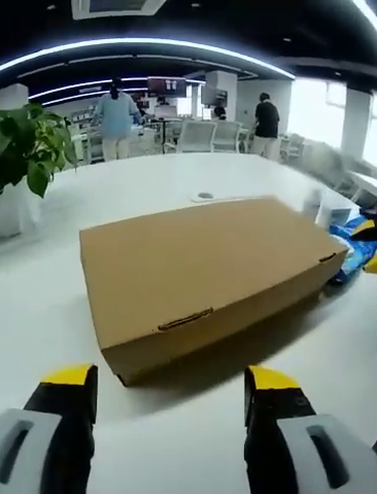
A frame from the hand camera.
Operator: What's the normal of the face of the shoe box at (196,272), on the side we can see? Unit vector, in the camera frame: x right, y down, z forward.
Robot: [0.05, -0.81, -0.58]
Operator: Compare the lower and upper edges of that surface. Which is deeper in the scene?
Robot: upper
